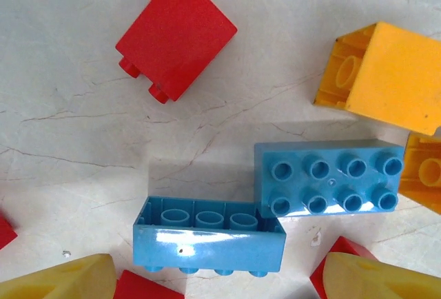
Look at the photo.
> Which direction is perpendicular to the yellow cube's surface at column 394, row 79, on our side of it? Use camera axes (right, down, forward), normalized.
x=0.05, y=0.21, z=-0.98
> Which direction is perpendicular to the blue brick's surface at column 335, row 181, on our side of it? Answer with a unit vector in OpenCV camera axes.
x=0.07, y=0.13, z=-0.99
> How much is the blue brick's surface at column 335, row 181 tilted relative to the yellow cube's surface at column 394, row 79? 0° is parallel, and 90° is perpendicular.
5 degrees
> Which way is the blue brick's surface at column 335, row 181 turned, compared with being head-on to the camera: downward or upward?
downward
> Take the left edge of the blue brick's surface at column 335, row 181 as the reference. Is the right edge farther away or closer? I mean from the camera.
farther away
